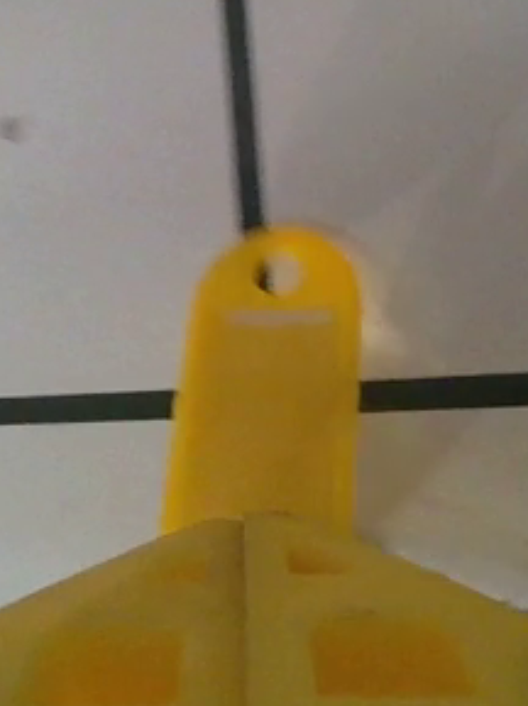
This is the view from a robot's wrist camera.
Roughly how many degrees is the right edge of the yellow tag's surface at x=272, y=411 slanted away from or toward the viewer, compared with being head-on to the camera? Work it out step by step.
Normal (right, down, forward): x=-0.17, y=-0.15, z=-0.97
Result: 9 deg toward the viewer.

